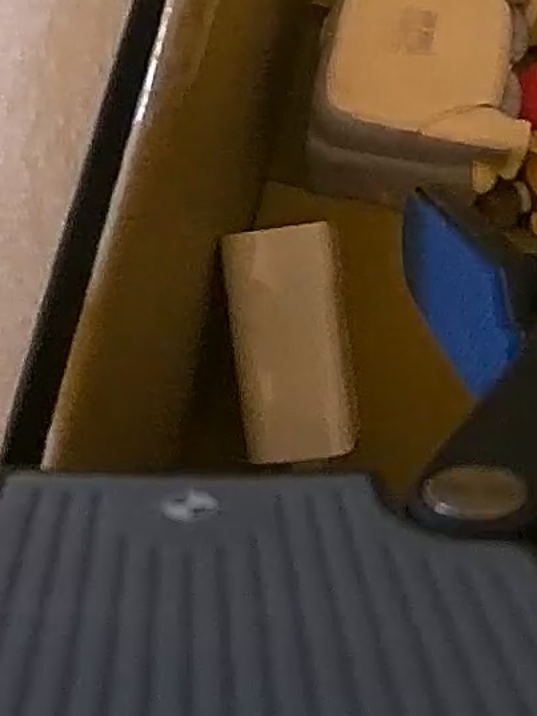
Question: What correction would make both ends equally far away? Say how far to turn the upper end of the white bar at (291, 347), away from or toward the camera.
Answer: turn it 5° away from the camera

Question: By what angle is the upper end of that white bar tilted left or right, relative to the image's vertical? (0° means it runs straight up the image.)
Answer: 4° left

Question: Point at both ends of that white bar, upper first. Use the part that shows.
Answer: (282, 225) and (300, 467)

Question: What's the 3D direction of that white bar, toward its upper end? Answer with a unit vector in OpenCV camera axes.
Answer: (-0.08, -0.99, -0.10)

